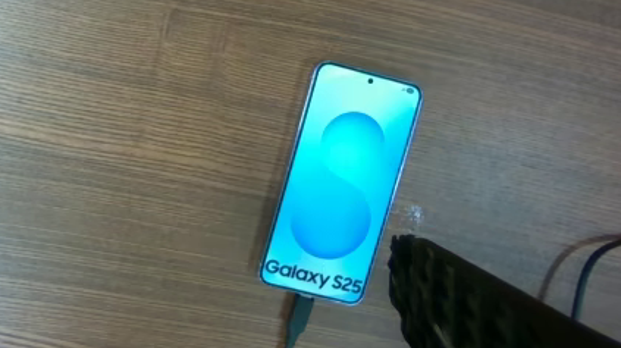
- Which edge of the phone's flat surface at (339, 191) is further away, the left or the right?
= Right
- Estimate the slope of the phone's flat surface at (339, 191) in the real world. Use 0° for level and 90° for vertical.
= 2°
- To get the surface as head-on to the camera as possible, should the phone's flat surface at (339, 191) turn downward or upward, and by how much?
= Turn it 15° up
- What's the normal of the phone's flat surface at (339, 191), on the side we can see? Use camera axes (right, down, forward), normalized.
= x=0.28, y=0.22, z=-0.94
